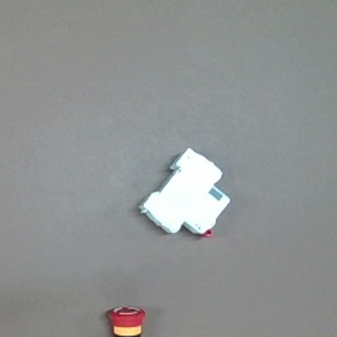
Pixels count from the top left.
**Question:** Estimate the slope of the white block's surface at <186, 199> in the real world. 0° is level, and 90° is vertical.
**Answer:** 1°.

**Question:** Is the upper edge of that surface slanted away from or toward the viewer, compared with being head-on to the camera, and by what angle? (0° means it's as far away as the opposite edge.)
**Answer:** Away by 2°.

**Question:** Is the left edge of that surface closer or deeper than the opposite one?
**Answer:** Closer.

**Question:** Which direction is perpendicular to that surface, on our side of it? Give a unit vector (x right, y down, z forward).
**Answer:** x=0.18, y=-0.09, z=-0.98

